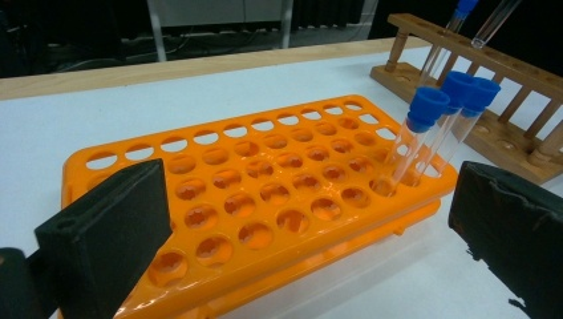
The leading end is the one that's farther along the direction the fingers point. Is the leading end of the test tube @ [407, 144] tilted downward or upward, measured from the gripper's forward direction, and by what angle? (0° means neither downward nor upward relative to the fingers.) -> 61 degrees down
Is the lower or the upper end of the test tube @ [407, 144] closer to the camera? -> upper
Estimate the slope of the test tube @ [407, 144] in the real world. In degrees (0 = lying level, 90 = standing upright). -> 86 degrees
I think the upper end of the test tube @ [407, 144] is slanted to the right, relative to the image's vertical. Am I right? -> yep
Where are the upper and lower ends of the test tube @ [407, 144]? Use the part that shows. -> [437, 90] and [379, 194]
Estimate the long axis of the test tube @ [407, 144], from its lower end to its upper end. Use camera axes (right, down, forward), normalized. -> [0.09, -0.69, -0.72]
